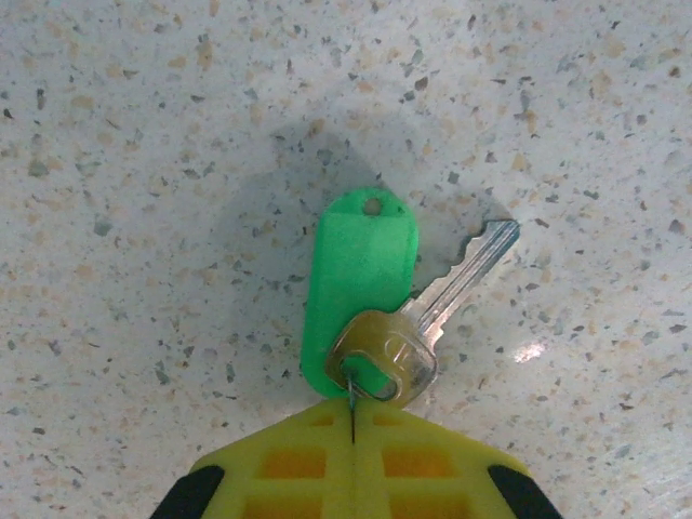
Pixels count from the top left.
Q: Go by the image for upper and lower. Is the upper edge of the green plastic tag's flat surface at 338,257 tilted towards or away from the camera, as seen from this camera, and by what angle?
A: towards by 11°
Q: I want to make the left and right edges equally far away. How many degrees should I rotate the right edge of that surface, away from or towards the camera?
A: turn it away from the camera by 5°
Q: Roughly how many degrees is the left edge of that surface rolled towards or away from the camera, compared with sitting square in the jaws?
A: away by 4°
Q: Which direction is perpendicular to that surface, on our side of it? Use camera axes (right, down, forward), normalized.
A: (-0.07, 0.19, -0.98)
